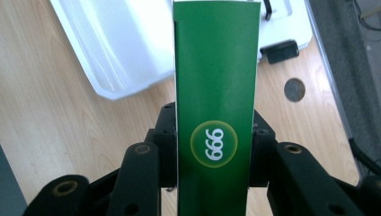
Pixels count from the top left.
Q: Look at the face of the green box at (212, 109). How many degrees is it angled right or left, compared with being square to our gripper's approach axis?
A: 0 degrees
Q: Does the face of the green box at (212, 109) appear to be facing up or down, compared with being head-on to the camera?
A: down
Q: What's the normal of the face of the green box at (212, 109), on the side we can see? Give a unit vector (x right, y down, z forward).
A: x=0.00, y=0.21, z=-0.98
